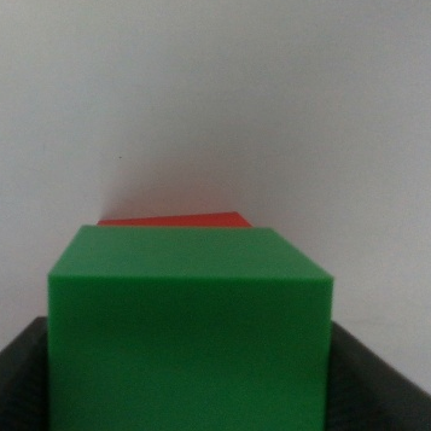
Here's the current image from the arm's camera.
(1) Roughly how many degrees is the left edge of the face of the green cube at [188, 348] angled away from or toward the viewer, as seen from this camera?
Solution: Toward the viewer by 3 degrees.
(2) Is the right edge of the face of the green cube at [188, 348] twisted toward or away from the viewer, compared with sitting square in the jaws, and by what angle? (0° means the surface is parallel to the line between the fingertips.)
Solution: Toward the viewer by 1 degree.
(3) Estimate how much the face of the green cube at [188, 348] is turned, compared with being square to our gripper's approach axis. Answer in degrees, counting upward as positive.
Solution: 14
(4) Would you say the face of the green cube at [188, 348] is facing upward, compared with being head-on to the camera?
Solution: No.
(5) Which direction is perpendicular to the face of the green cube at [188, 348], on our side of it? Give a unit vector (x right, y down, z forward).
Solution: x=0.10, y=0.11, z=-0.99
